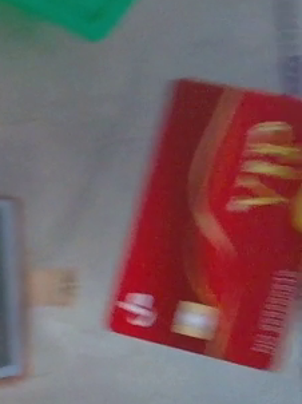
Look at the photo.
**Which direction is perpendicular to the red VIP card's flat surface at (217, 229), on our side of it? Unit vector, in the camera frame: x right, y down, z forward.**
(0.25, -0.07, -0.97)

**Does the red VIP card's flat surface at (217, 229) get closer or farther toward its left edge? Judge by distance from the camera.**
closer

